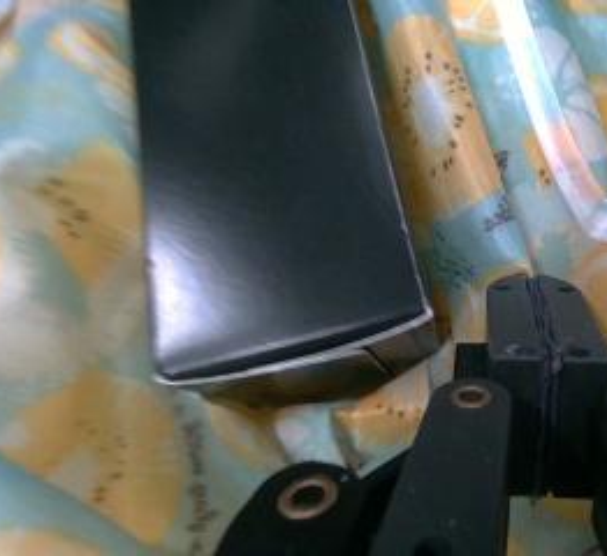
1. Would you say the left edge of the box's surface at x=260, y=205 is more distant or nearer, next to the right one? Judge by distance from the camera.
more distant
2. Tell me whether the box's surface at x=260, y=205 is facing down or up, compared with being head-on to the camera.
up
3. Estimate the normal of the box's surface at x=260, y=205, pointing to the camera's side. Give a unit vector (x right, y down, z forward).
[-0.29, -0.32, -0.90]
